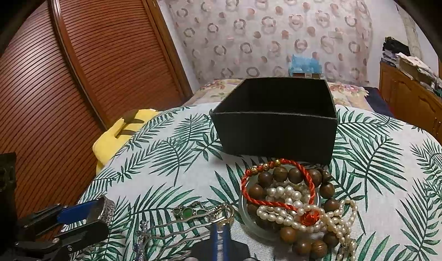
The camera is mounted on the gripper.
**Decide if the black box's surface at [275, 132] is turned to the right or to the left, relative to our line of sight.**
Left

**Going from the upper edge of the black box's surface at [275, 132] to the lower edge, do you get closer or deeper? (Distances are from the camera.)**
Deeper

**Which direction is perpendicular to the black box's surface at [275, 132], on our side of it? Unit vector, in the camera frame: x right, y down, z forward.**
(-0.39, 0.58, -0.72)

